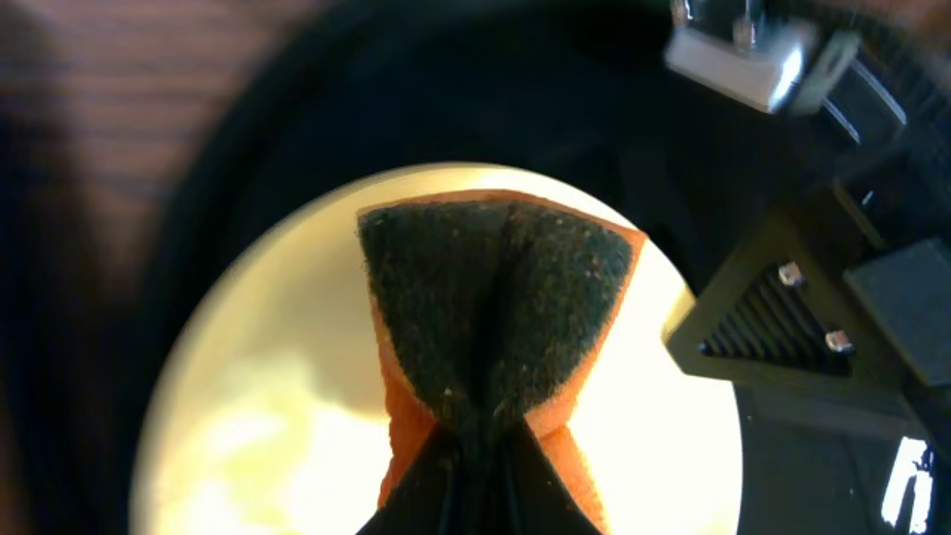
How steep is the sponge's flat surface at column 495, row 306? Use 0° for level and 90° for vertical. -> 18°
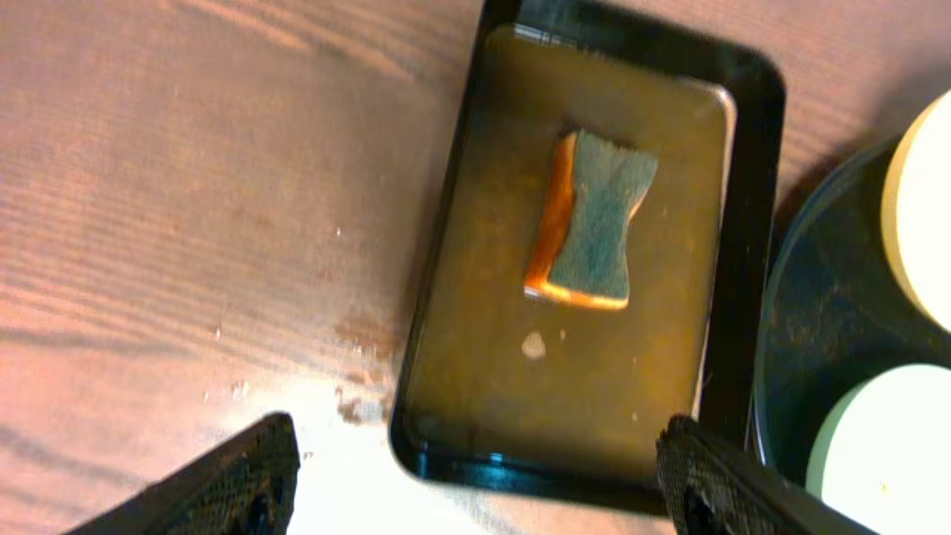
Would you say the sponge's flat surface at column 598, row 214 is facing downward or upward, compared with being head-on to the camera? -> upward
